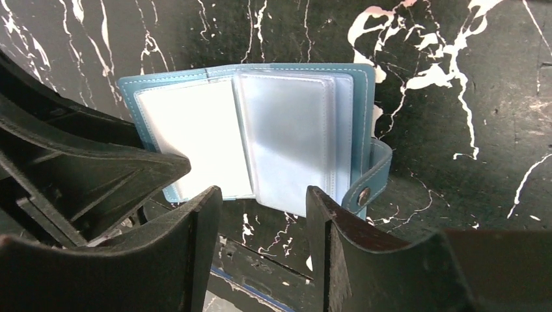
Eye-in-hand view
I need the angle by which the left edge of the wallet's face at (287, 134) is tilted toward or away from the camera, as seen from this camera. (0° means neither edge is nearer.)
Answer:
away by 26 deg
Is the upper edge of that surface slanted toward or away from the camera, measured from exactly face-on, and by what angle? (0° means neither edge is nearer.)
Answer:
toward by 30 deg
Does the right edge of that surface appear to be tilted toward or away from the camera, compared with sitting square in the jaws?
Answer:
toward
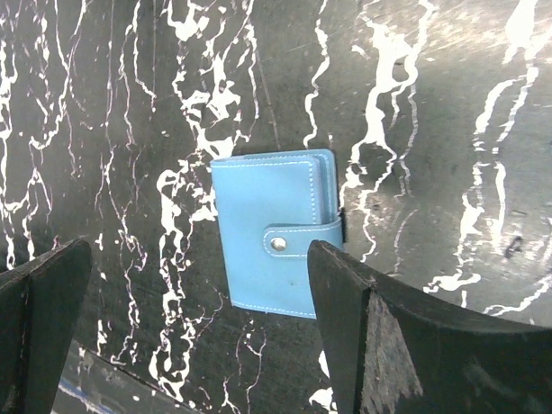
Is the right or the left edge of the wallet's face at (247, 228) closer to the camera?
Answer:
right
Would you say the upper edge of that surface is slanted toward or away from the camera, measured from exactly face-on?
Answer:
toward
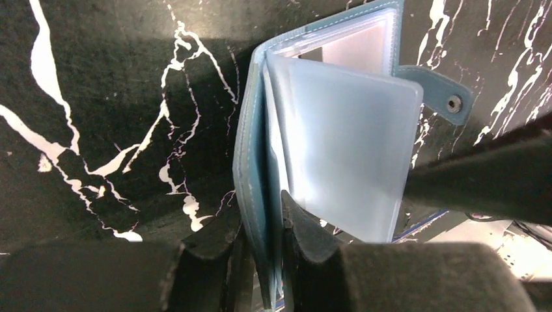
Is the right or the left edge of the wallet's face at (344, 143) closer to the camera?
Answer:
right
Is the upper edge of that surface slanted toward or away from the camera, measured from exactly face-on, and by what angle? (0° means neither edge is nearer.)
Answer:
toward by 35 deg
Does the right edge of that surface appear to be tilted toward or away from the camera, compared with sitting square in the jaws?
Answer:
toward
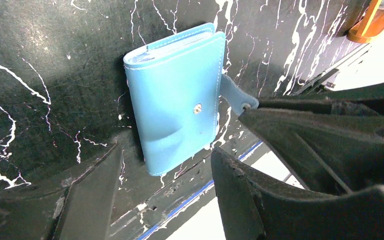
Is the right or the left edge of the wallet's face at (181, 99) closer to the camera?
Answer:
left
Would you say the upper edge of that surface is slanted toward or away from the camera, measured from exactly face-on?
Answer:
toward
